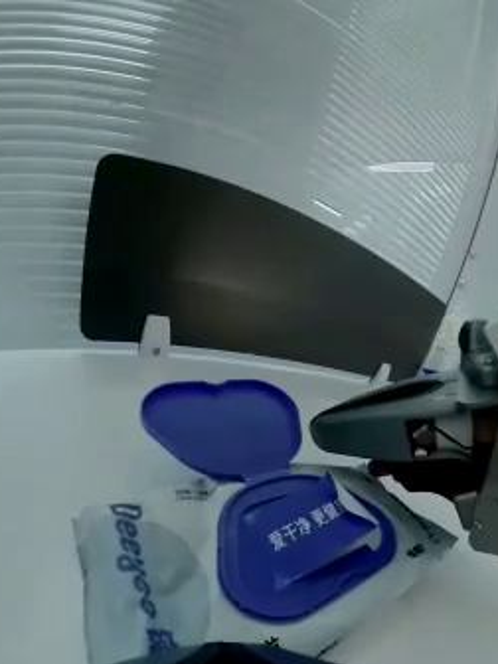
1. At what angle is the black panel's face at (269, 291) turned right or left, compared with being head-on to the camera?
33 degrees right
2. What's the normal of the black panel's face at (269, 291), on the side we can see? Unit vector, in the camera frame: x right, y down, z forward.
x=0.49, y=0.20, z=-0.85
